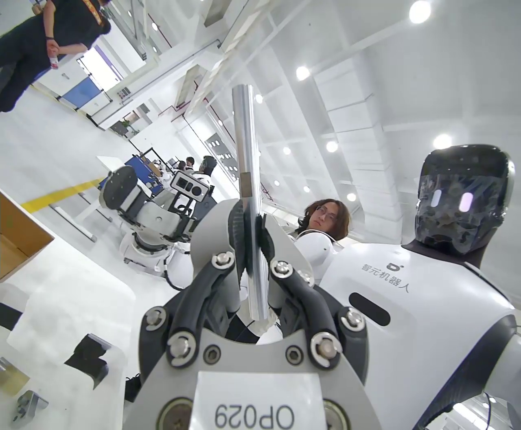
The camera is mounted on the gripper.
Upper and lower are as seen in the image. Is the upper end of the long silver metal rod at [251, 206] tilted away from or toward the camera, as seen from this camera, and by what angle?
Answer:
8 degrees toward the camera
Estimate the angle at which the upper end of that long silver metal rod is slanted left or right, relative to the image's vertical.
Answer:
4 degrees left
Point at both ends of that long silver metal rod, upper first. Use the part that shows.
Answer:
[242, 84] and [260, 320]
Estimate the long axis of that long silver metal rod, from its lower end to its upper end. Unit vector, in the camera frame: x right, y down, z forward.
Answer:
x=-0.07, y=-0.99, z=-0.14
